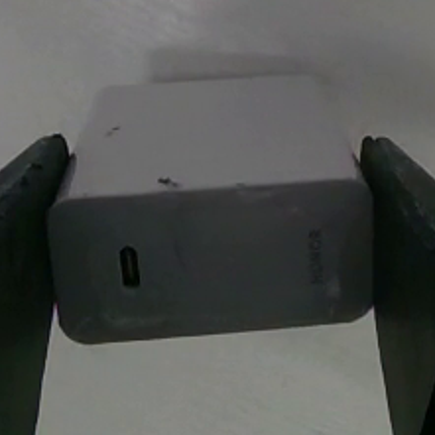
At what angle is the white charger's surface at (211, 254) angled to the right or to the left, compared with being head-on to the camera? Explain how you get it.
Normal (right, down, forward): x=0.01, y=0.46, z=-0.89
Result: 0 degrees
